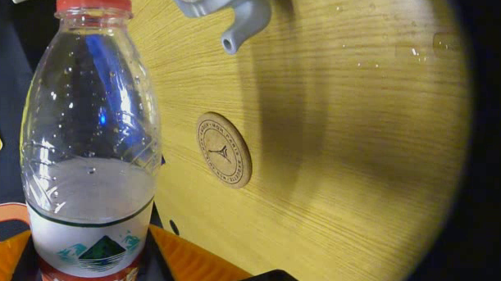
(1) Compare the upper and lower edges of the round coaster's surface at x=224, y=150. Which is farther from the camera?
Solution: lower
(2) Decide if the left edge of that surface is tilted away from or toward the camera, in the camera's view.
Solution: away
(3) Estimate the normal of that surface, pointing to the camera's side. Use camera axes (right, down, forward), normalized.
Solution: [-0.72, 0.39, -0.57]
